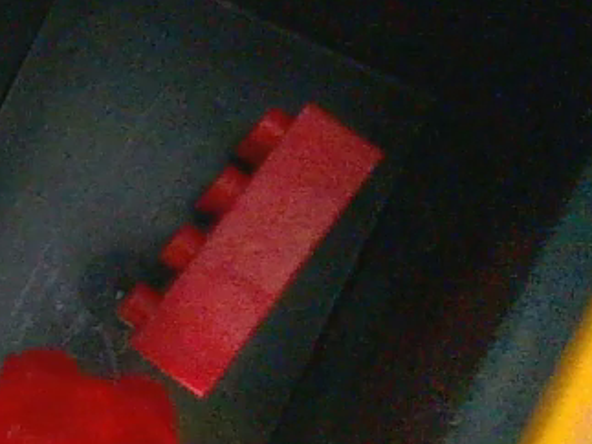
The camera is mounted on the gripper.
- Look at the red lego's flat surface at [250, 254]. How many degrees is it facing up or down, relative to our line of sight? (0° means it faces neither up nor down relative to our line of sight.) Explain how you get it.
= Normal (right, down, forward): [0.26, -0.07, -0.96]
Result: 1 degree up
